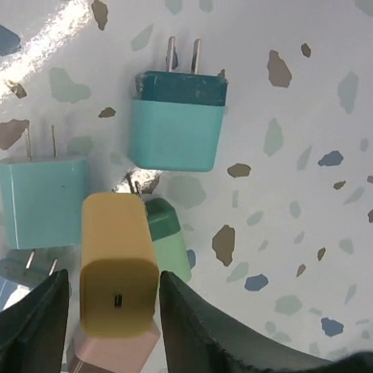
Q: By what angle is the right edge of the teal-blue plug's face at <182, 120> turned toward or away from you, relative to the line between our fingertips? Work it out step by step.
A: Normal (right, down, forward): x=0.29, y=0.23, z=-0.93
Line between the fingertips: x=0.98, y=0.01, z=0.18
Result: 7 deg away.
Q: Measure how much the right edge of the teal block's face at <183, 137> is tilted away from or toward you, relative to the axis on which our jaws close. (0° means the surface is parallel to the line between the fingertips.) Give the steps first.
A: Normal (right, down, forward): x=0.28, y=0.24, z=-0.93
Line between the fingertips: x=0.98, y=0.01, z=0.18
Result: 7 deg away.
